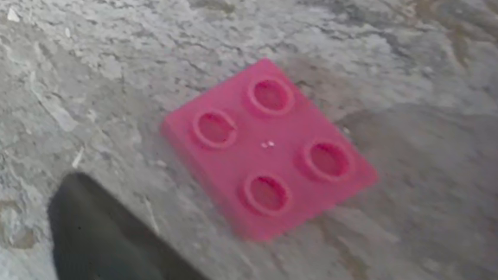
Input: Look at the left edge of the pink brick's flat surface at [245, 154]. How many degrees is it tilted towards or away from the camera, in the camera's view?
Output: 9° towards the camera.
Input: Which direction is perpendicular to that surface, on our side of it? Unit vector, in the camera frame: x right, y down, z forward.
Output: (0.16, -0.14, -0.98)
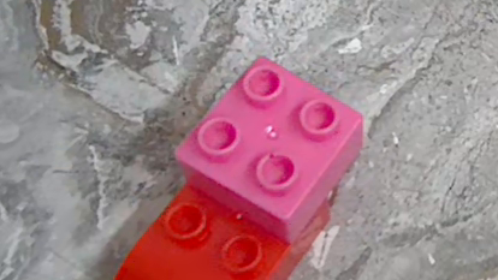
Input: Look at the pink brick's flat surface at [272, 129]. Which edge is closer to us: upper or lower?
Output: The lower edge.
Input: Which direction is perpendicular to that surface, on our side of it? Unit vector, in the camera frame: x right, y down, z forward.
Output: (-0.10, -0.38, -0.92)
